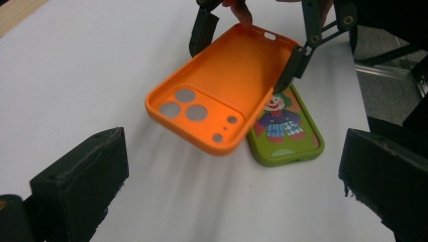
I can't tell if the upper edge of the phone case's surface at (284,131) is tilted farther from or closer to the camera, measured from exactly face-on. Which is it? farther
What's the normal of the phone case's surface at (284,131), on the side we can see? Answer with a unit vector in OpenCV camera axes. (0.05, -0.56, -0.83)
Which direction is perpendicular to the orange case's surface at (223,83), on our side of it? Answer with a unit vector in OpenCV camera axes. (0.08, -0.60, -0.80)
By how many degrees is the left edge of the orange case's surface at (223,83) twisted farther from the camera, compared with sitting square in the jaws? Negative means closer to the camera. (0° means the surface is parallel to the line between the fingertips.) -4
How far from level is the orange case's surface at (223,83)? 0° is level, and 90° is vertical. 3 deg
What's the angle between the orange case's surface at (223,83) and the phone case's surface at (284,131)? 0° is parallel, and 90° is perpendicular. 3 deg
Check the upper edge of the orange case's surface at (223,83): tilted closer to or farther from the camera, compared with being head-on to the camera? farther
